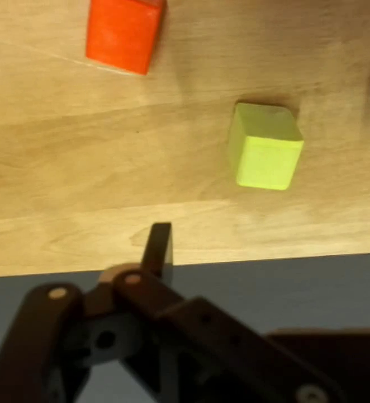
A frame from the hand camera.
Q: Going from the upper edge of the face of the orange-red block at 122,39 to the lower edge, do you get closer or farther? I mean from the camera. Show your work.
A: Normal (right, down, forward): x=-0.08, y=0.73, z=-0.68
Result: Farther.
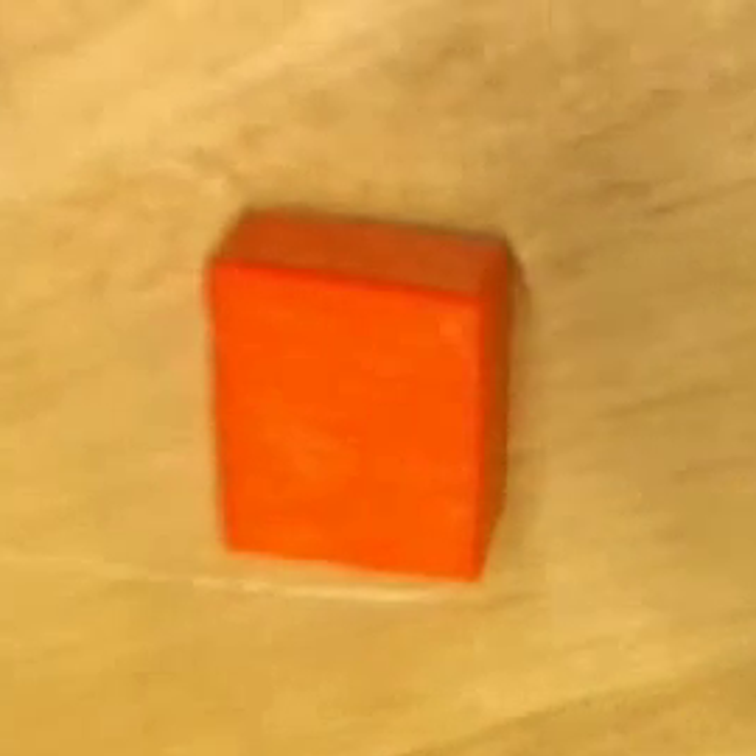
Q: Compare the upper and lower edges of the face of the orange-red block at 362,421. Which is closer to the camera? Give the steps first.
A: Normal (right, down, forward): x=-0.20, y=0.41, z=-0.89
Result: Upper.
